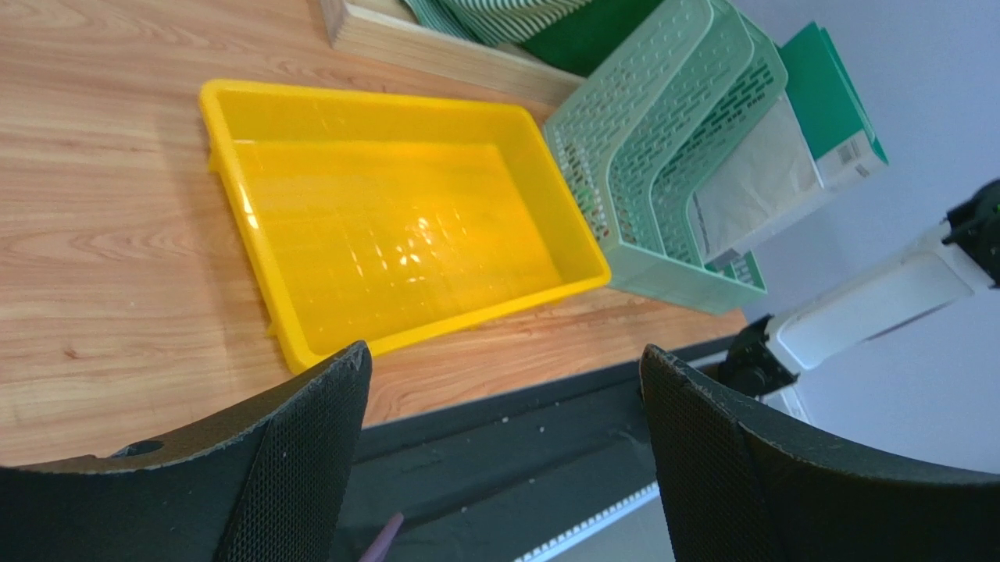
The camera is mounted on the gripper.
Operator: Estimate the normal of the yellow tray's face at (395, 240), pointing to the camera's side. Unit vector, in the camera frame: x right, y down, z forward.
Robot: [0.57, -0.42, -0.71]
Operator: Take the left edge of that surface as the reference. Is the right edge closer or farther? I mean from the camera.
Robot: Farther
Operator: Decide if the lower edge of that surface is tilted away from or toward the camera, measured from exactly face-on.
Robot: Toward
